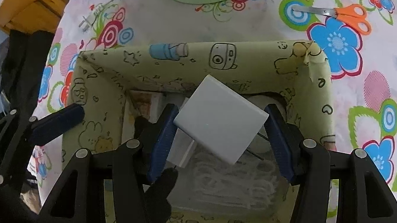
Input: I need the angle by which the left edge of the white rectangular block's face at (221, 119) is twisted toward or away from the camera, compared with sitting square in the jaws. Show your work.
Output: Normal (right, down, forward): (-0.18, -0.05, -0.98)
Line between the fingertips: (0.99, 0.02, -0.12)
Result: Away by 4°
